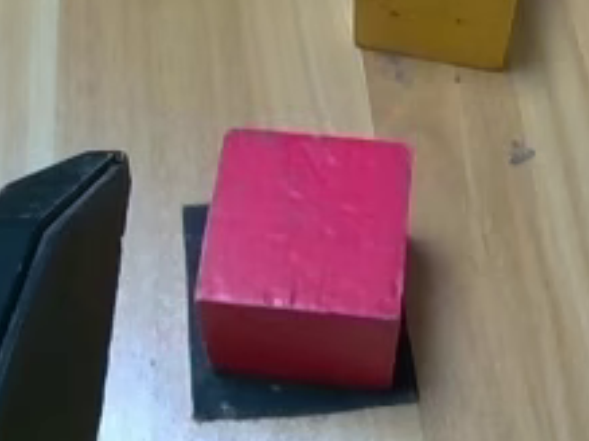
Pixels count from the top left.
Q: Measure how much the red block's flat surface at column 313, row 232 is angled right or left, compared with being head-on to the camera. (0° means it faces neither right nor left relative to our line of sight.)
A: 0°
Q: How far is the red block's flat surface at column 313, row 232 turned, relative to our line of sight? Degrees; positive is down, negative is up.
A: -27
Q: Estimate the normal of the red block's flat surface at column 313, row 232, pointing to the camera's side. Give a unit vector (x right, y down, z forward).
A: [-0.02, -0.46, -0.89]
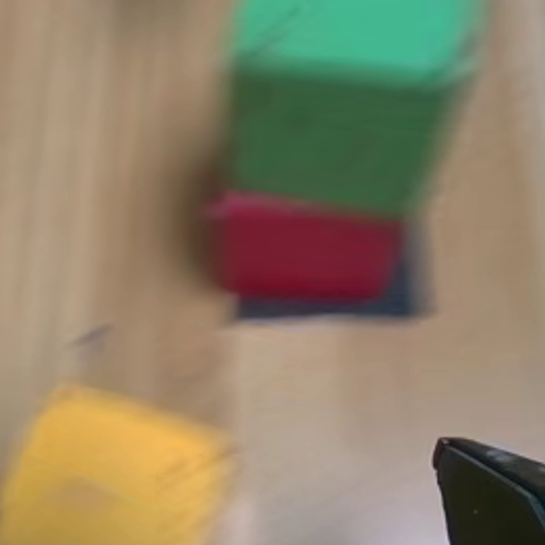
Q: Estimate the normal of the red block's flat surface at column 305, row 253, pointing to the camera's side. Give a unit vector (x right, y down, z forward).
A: [-0.07, 0.86, -0.51]
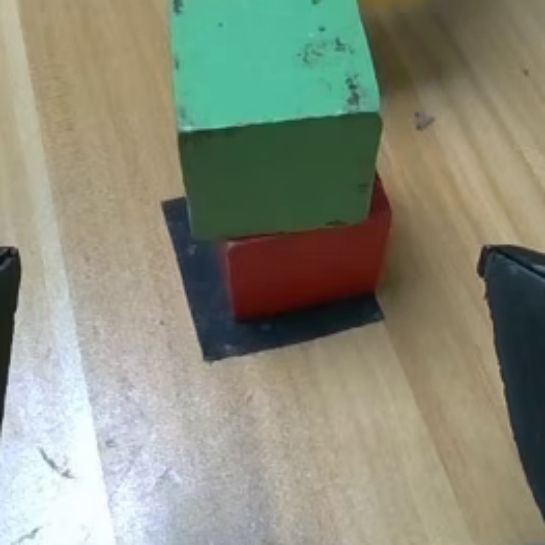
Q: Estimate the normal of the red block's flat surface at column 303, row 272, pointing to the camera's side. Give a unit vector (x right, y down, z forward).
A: [0.21, 0.82, -0.53]
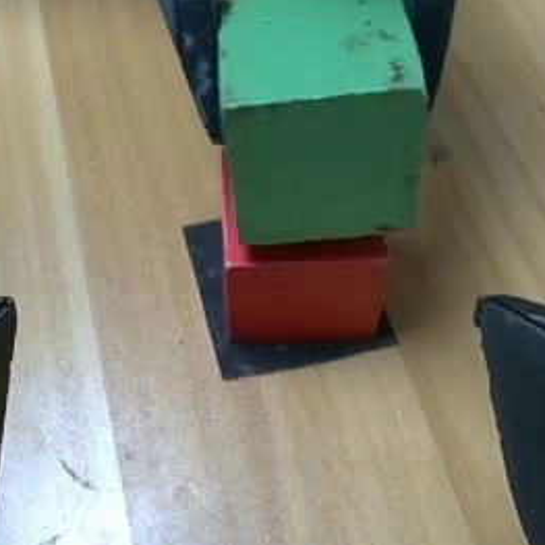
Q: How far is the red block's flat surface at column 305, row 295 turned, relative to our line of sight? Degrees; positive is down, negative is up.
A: 56
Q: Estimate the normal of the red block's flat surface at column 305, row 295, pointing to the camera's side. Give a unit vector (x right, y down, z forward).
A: [0.06, 0.81, -0.59]
